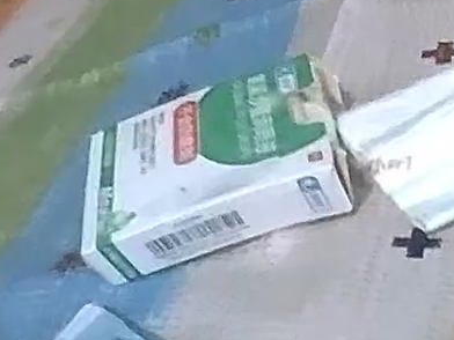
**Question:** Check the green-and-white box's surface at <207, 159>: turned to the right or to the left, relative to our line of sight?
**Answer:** left

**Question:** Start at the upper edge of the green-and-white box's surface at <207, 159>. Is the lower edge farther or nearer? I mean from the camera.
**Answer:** nearer

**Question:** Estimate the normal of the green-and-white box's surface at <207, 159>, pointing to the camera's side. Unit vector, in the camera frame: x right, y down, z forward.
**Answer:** x=-0.39, y=-0.64, z=-0.66

